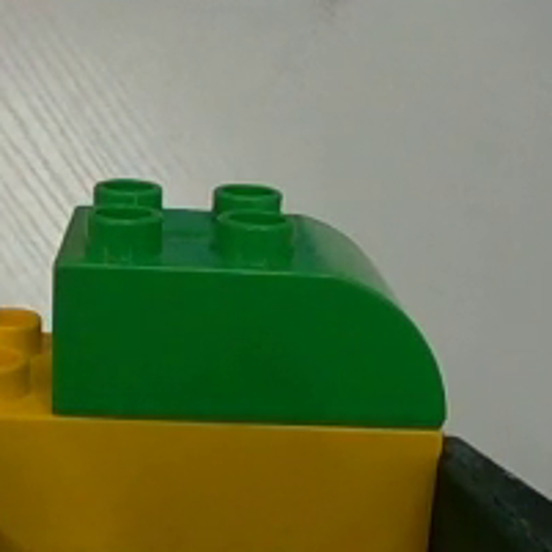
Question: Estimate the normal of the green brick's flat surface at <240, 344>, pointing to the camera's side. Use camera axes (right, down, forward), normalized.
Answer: [0.11, 0.27, -0.96]

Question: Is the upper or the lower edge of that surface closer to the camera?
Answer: The upper edge

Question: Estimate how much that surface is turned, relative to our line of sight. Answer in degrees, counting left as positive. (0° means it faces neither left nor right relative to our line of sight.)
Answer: -5

